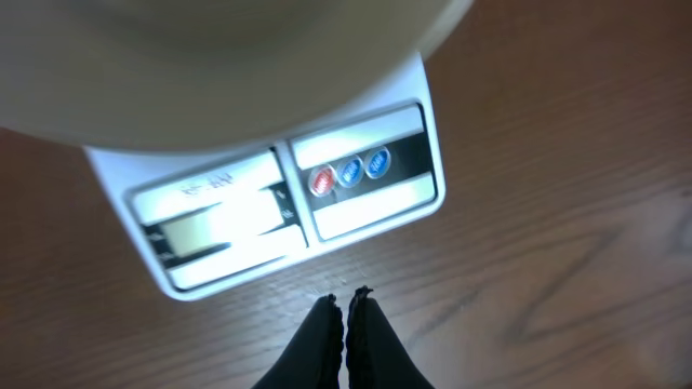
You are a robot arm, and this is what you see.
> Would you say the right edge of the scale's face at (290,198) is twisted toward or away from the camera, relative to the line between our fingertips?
Away.
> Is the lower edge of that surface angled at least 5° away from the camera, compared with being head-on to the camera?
Yes.
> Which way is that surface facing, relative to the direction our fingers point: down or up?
Up.
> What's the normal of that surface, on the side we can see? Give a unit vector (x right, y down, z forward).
[0.24, 0.29, -0.93]
